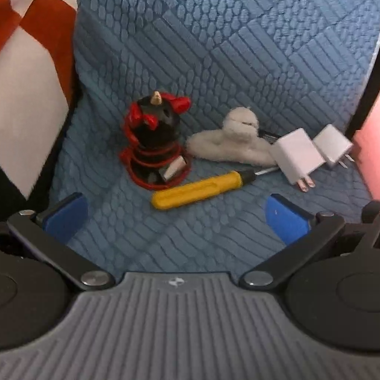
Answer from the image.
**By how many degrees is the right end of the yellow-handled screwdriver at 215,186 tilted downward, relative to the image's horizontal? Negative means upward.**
-16

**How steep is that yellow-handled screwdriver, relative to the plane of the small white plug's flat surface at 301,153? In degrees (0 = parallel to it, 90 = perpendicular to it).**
5°

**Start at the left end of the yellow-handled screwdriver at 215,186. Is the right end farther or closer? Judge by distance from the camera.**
farther

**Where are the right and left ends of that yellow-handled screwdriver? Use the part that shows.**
277,166 and 151,203

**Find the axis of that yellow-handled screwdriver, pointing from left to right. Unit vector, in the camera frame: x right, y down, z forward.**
x=0.90, y=-0.24, z=0.37

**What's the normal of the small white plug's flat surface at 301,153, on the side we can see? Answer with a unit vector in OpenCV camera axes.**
x=0.20, y=-0.32, z=-0.92

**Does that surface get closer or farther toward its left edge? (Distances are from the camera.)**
closer

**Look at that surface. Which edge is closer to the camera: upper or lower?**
lower

